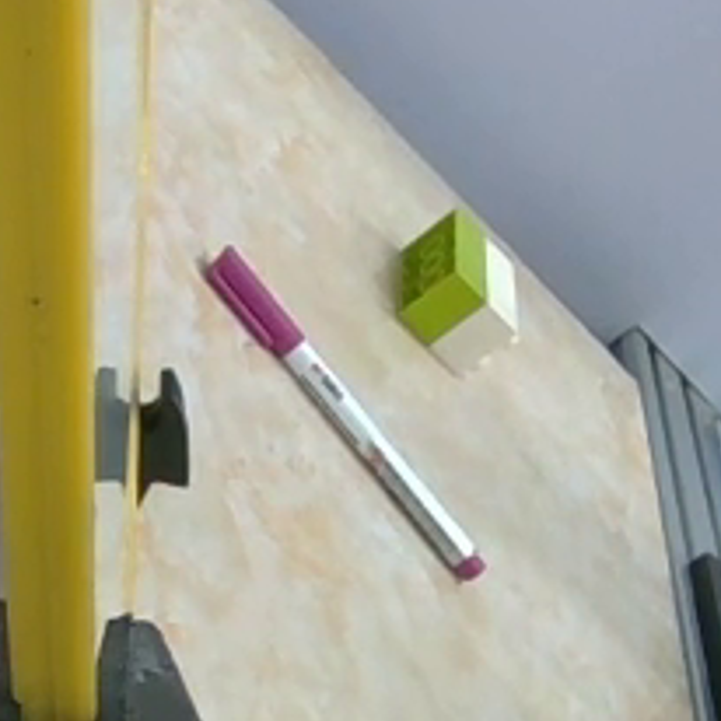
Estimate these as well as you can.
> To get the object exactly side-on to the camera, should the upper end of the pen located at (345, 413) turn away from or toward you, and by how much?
turn it away from me by 6°
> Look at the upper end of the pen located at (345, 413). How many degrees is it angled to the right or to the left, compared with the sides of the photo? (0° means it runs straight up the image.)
left by 40°
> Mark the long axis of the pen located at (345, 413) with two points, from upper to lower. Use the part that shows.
(214, 256) and (478, 575)
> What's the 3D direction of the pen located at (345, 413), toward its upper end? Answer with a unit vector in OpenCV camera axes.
x=-0.63, y=-0.77, z=-0.08
